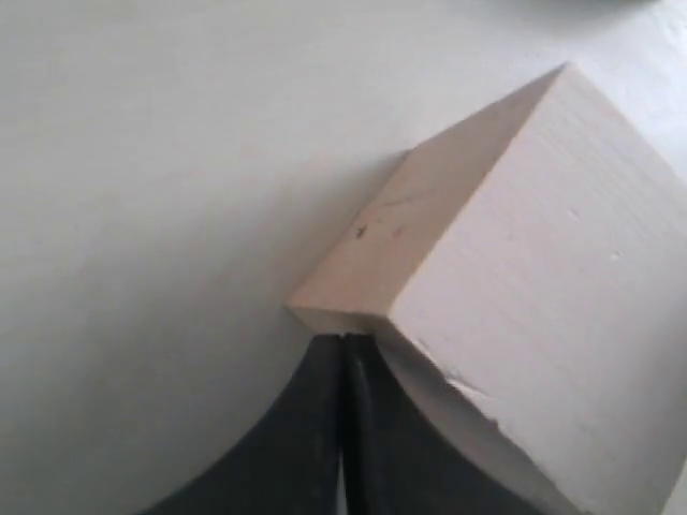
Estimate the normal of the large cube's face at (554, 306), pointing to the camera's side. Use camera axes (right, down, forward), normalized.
[0.36, -0.08, -0.93]
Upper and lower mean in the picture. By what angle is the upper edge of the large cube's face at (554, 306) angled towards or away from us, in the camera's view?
1 degree away
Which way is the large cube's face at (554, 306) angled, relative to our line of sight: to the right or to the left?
Right
